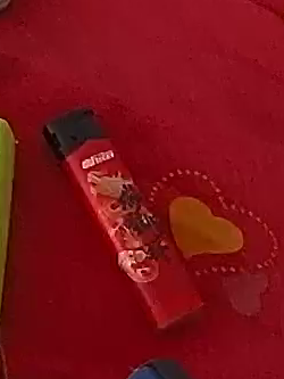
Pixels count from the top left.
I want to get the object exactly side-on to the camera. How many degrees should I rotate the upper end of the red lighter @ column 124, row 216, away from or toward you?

Turn it toward me by 19°

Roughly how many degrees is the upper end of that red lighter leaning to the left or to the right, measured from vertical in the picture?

To the left by 30°

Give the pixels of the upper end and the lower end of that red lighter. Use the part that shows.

column 62, row 113 and column 182, row 321

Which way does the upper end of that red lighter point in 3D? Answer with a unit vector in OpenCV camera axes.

(-0.51, -0.79, 0.33)

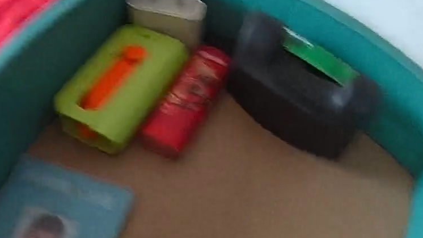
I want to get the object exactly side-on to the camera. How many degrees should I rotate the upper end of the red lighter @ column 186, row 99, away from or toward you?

Turn it toward me by 43°

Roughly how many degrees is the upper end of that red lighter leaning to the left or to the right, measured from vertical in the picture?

To the right by 34°

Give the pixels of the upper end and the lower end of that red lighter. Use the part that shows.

column 220, row 50 and column 153, row 150

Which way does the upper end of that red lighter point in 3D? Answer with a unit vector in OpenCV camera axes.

(0.39, -0.65, 0.66)

